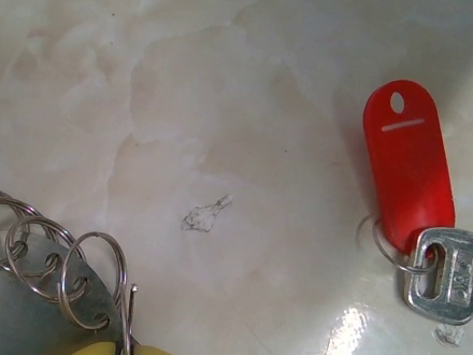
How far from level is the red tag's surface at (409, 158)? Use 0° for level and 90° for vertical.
13°
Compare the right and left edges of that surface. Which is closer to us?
Left
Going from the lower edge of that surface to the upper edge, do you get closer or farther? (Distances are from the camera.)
Farther
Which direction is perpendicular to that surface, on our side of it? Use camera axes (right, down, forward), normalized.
(0.37, -0.13, -0.92)
